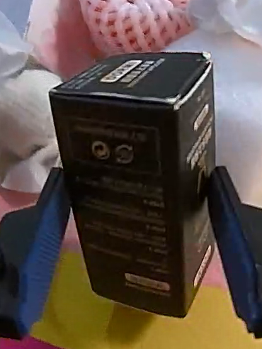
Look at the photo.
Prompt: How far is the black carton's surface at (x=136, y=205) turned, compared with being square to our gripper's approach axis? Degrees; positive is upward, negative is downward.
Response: -6

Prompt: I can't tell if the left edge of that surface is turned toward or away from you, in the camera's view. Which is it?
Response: away

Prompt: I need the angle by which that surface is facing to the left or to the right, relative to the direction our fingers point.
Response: left by 24 degrees

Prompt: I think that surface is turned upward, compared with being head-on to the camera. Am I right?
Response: no

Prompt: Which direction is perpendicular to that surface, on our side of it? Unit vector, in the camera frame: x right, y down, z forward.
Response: (-0.41, 0.51, -0.75)

